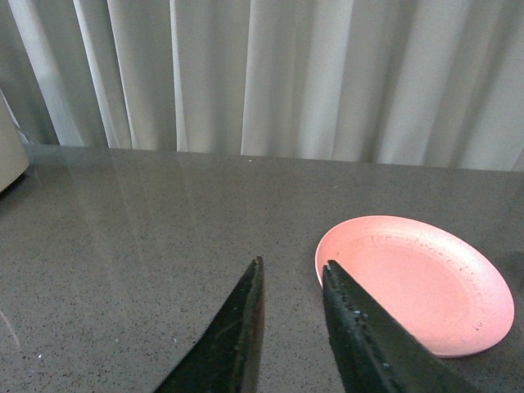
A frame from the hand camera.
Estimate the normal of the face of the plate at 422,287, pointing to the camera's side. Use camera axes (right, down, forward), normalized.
x=0.01, y=-0.85, z=-0.52
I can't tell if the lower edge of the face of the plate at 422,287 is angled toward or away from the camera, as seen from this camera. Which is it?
Toward the camera.
